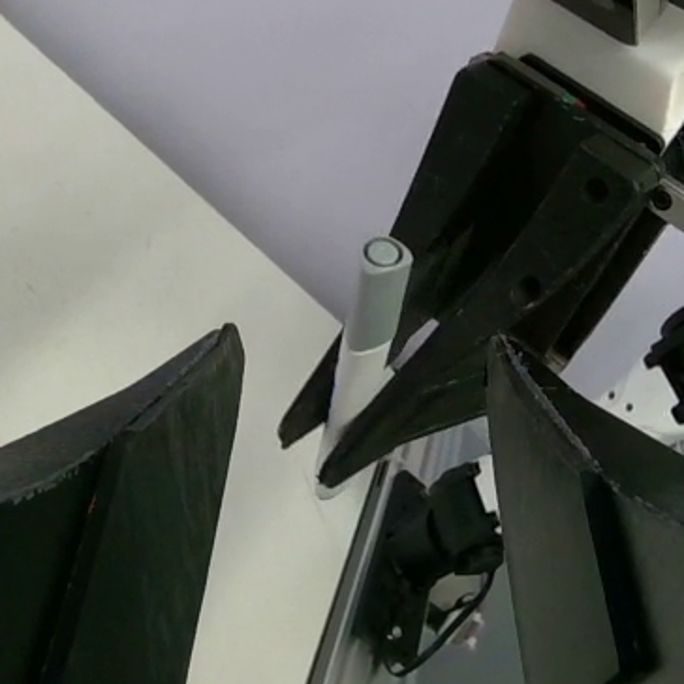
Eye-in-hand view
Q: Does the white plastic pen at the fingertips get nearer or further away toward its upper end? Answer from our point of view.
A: nearer
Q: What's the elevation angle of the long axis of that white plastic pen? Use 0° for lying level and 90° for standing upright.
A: 61 degrees
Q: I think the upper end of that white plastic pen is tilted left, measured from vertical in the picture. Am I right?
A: no
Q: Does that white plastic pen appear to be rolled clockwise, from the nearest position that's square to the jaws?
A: yes
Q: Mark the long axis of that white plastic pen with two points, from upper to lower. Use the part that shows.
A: column 399, row 240 and column 323, row 472
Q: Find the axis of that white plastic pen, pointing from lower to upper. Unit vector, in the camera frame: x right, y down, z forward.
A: x=0.18, y=-0.61, z=-0.78
